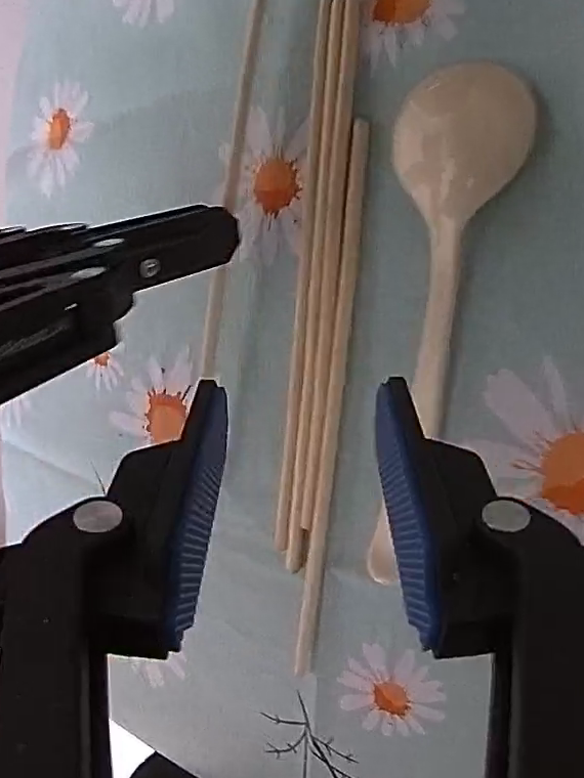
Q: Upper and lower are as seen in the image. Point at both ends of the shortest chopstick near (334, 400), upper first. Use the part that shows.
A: (361, 120) and (300, 675)
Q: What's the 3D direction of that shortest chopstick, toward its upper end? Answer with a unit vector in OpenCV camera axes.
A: x=0.10, y=-0.97, z=-0.21
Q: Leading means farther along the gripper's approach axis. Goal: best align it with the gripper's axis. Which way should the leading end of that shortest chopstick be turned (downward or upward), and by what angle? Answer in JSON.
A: {"turn": "down", "degrees": 74}
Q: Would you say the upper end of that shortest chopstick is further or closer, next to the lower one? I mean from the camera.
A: Closer.
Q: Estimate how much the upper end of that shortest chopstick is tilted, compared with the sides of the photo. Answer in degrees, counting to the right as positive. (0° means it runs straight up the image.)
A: 6
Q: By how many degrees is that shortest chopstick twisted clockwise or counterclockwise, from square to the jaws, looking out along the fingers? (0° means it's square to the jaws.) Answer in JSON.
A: {"direction": "CW", "degrees": 6}
